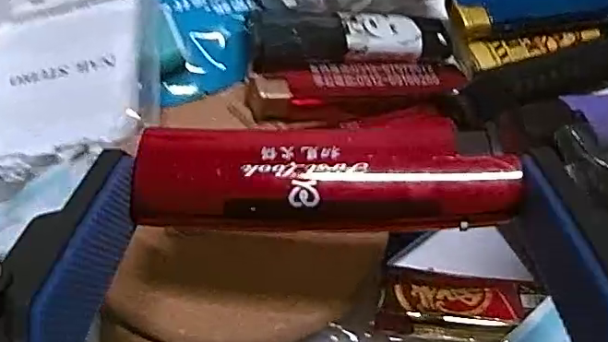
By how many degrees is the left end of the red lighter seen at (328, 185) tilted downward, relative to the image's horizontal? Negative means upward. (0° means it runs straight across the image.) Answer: 0
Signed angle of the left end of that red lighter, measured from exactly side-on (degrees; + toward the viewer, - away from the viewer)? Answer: 0
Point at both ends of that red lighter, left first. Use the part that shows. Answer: (131, 177) and (524, 178)
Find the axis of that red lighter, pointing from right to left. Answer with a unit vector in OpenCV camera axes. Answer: x=-1.00, y=-0.01, z=0.04
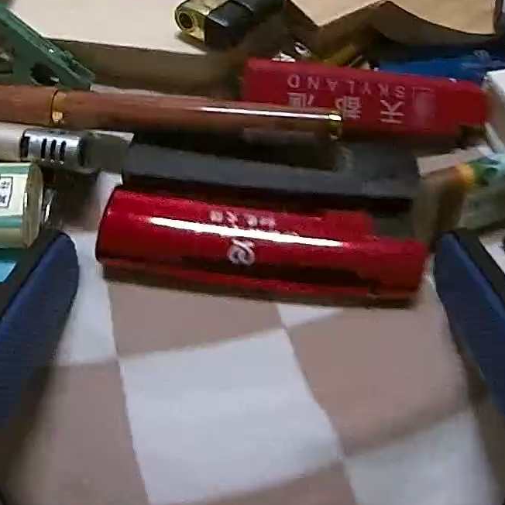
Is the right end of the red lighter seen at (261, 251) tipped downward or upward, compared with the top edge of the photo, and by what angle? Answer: 7 deg down.
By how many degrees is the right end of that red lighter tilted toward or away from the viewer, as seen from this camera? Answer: 2 deg away.
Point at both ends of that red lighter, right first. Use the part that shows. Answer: (425, 266) and (98, 225)
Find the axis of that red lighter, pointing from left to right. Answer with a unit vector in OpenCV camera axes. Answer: x=0.99, y=0.13, z=0.01
